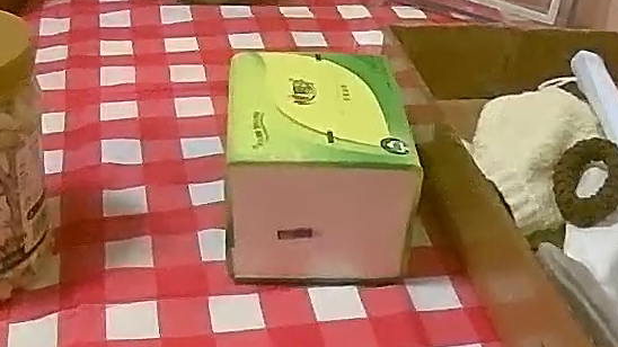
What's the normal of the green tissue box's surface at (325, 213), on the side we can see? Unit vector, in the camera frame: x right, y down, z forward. x=0.06, y=0.55, z=-0.83
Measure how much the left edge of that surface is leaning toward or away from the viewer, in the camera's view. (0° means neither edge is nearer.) toward by 5 degrees
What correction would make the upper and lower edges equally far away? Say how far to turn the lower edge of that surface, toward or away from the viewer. turn it toward the viewer by 36 degrees
